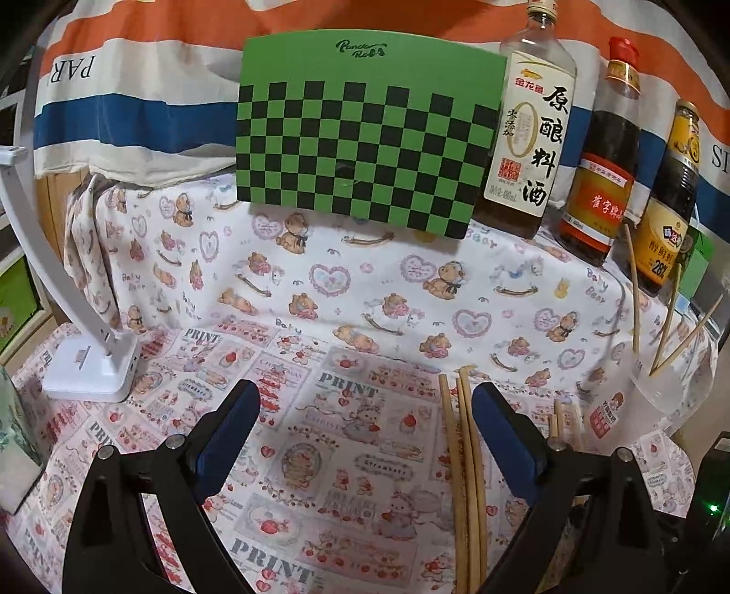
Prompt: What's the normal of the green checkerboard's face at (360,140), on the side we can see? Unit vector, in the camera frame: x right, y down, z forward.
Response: [-0.19, 0.57, -0.80]

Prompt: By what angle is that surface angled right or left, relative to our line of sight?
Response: 12° left

